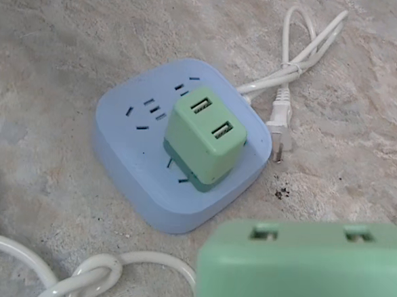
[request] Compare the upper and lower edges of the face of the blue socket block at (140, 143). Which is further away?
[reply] The upper edge
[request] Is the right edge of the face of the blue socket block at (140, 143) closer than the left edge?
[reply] Nope
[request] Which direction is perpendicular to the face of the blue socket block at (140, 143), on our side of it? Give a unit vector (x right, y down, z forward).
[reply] (0.24, -0.51, -0.83)
